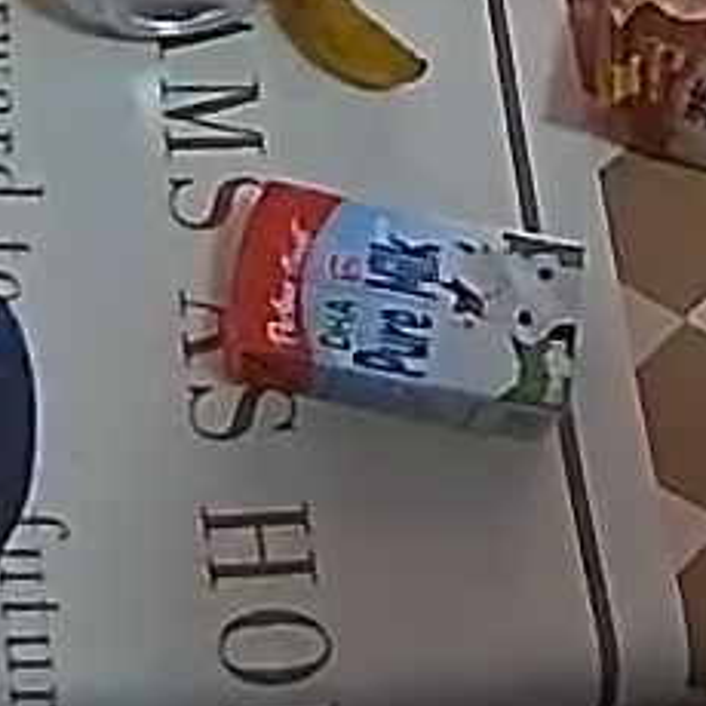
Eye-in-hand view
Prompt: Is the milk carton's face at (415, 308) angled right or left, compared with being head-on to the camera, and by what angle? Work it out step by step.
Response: Normal (right, down, forward): (0.12, -0.31, -0.94)
Result: right by 9 deg

